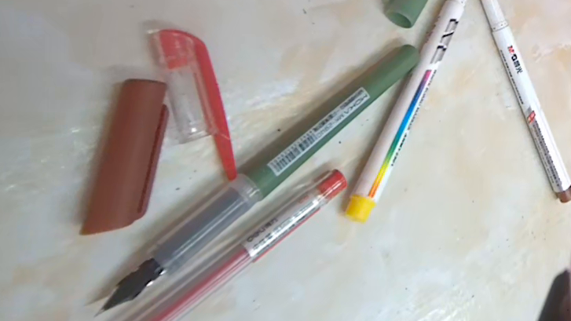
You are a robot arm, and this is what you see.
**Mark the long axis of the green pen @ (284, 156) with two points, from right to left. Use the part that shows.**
(415, 48) and (101, 308)

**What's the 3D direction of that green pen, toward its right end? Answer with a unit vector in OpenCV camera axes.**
(0.74, -0.63, 0.25)

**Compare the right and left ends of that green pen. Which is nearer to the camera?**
The left end

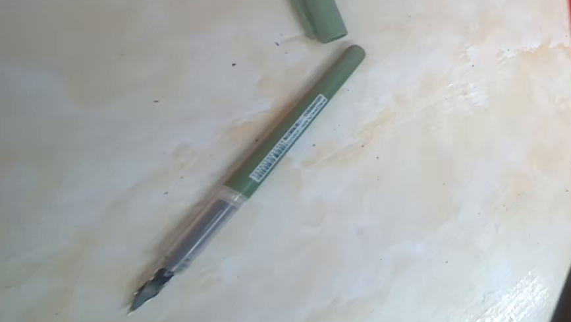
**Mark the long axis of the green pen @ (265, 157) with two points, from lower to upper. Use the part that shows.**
(131, 311) and (360, 47)

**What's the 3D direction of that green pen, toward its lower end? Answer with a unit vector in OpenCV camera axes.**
(-0.58, 0.81, -0.12)

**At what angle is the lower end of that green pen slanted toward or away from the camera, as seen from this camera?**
7° toward the camera

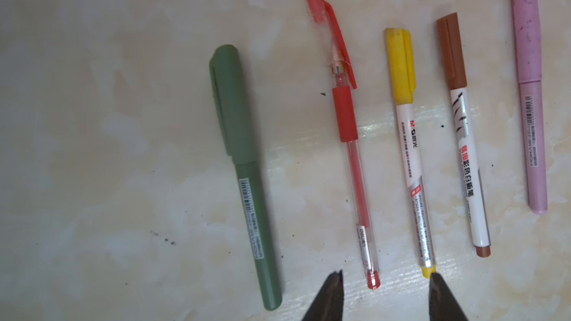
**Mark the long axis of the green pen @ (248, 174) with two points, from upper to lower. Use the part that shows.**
(221, 45) and (275, 308)

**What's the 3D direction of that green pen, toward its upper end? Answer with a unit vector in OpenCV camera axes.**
(-0.20, -0.97, -0.14)

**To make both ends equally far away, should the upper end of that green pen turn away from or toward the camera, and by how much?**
Turn it 10° away from the camera

